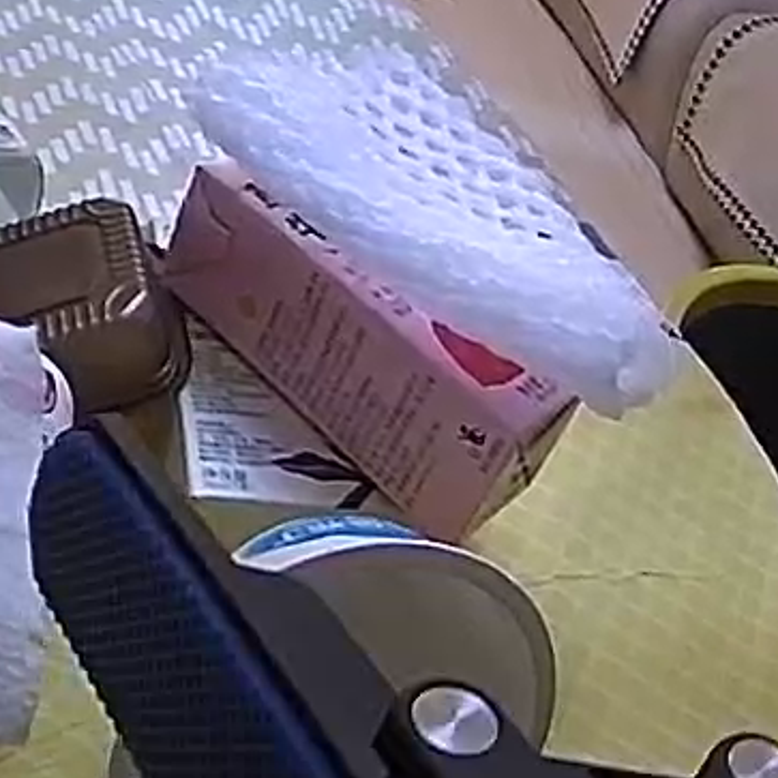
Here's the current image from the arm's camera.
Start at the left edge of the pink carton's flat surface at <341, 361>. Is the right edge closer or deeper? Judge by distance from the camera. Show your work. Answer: Normal (right, down, forward): [-0.54, 0.26, -0.80]
Result: closer
